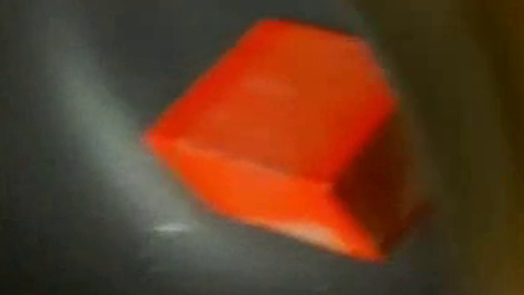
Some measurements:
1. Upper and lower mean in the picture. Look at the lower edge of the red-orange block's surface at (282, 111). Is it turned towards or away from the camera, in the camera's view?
Towards
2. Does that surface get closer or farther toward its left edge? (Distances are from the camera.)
Farther
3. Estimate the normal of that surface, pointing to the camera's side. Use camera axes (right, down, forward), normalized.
[-0.31, -0.69, -0.66]
